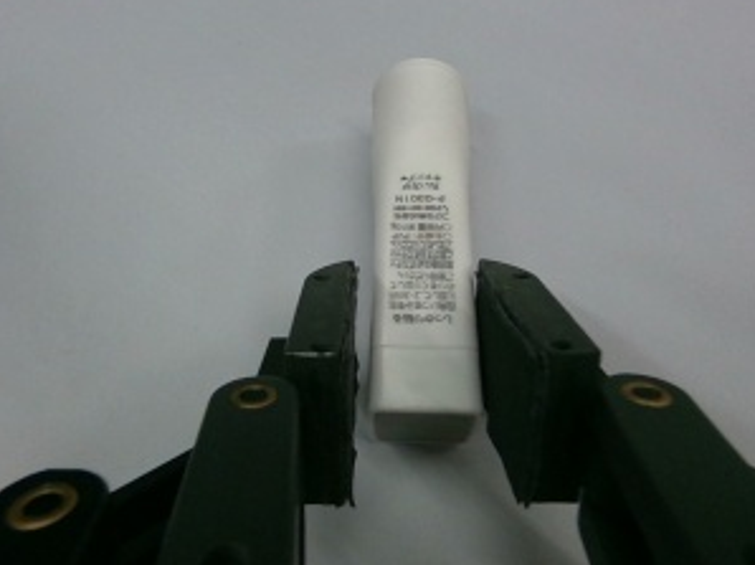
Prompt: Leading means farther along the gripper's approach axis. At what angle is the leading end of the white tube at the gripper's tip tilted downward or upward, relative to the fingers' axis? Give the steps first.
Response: Ends: upper column 412, row 59; lower column 431, row 442
Axis, lower to upper (right, down, forward): [0.00, -0.87, 0.49]
Fingers: [-0.02, -0.33, 0.94]
Result: up by 41°

